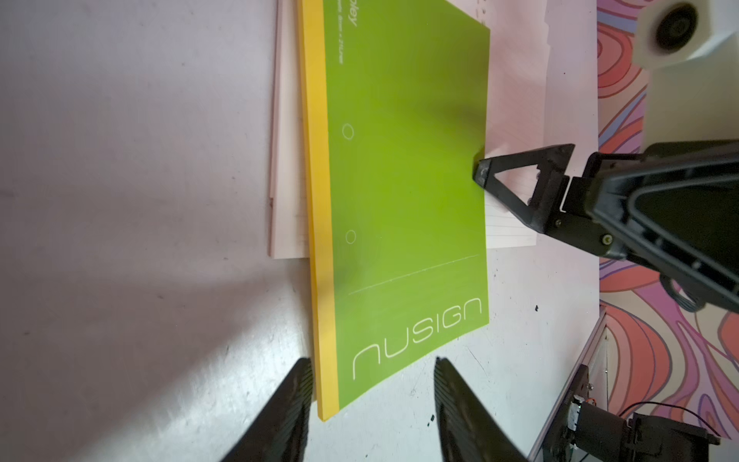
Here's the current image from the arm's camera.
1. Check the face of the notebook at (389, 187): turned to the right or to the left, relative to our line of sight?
Right
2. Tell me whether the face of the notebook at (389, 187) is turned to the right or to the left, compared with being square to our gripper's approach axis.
Right
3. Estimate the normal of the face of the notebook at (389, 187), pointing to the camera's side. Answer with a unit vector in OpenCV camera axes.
(0.62, 0.07, -0.78)
